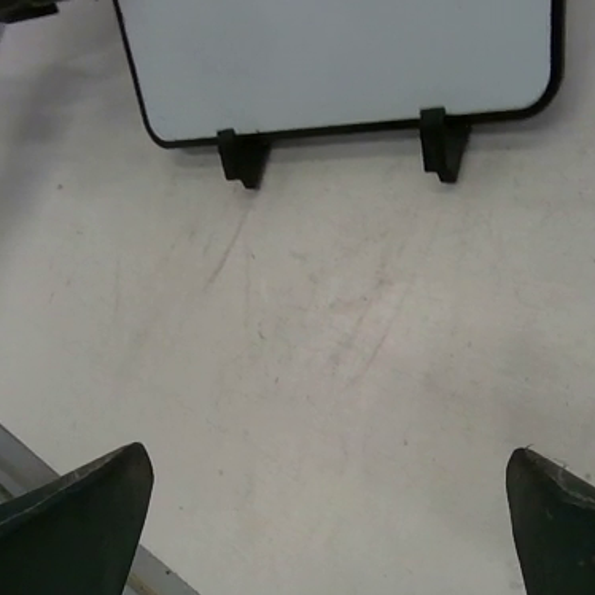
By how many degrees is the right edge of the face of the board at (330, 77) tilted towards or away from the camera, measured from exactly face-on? 37 degrees towards
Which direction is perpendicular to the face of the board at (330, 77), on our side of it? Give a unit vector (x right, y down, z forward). (-0.63, 0.33, -0.70)
